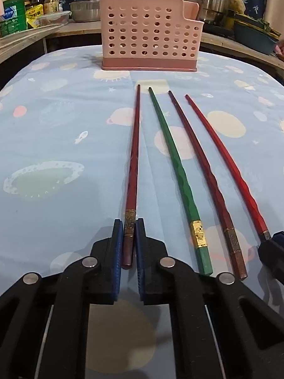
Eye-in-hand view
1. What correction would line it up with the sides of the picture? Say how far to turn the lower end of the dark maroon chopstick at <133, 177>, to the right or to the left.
Turn it 4 degrees right
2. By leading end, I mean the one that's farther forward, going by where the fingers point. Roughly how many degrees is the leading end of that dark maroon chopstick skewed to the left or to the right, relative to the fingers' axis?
5 degrees right
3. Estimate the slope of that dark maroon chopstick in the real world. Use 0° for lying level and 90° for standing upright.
0 degrees
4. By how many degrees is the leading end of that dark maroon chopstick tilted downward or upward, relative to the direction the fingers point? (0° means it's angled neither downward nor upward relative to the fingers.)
36 degrees up
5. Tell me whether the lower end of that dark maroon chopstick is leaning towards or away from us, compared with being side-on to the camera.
Towards
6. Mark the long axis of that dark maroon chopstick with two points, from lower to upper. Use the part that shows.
<126, 269> and <138, 85>
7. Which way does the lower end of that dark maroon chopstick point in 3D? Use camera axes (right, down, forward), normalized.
[-0.03, 0.82, -0.57]
